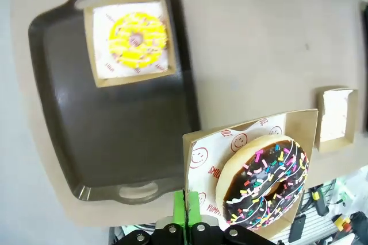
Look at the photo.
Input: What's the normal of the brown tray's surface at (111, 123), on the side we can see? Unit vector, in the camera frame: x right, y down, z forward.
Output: [0.08, 0.27, -0.96]
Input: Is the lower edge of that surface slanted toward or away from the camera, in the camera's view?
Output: away
